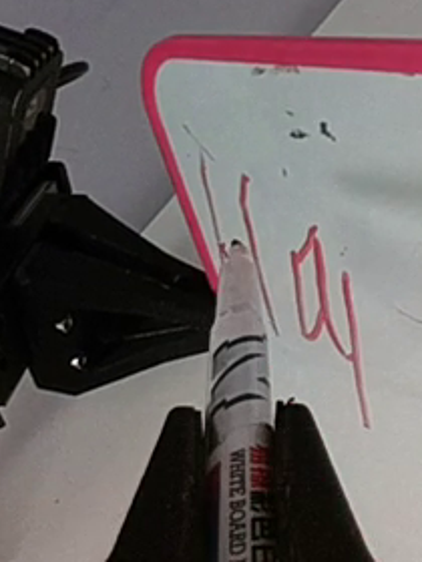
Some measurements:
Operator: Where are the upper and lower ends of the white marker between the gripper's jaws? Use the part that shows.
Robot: (237,239) and (241,561)
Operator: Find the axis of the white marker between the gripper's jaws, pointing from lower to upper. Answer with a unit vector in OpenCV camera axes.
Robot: [0.03, -0.45, 0.89]
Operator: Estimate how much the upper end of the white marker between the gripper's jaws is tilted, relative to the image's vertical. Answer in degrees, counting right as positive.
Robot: -1
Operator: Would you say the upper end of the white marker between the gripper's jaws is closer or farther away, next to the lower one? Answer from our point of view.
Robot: Farther away.
